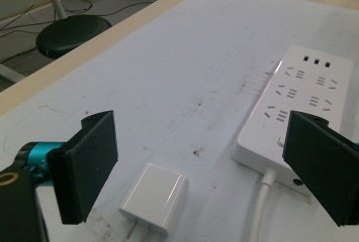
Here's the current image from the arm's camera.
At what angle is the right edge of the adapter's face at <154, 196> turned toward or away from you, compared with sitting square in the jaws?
1 deg away

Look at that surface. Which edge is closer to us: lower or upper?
lower

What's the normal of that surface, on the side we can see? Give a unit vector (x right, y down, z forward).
x=0.02, y=-0.64, z=-0.77

